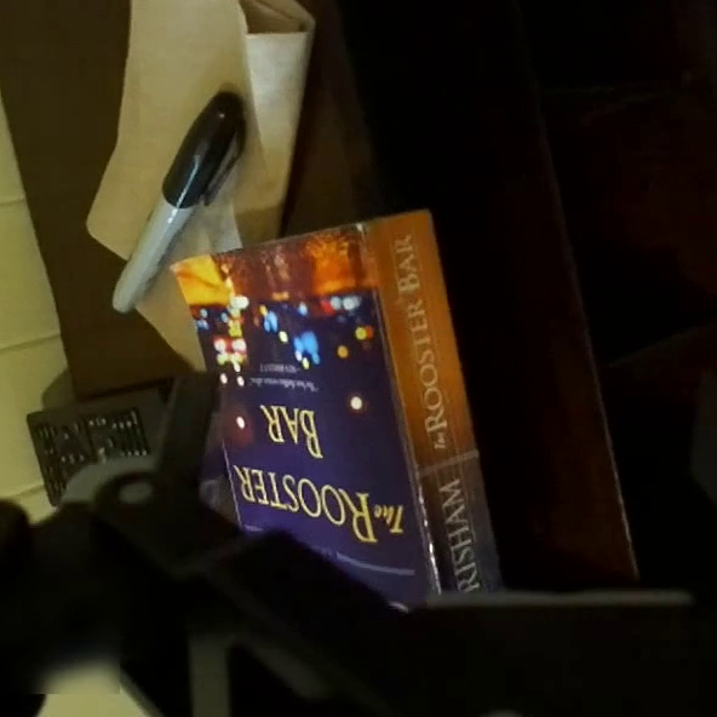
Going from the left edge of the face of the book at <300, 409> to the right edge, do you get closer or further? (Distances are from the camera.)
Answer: Closer
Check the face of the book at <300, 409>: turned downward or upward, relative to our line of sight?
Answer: Downward
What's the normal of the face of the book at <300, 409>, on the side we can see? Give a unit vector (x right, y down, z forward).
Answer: (-0.76, 0.26, -0.59)
